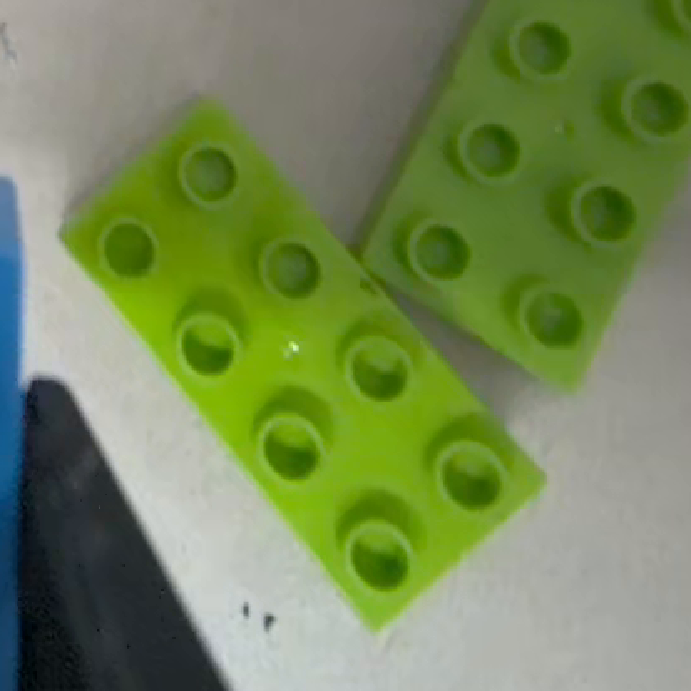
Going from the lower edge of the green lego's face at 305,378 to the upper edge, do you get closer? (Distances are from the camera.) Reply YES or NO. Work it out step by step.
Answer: Normal (right, down, forward): (0.16, 0.17, -0.97)
Result: YES
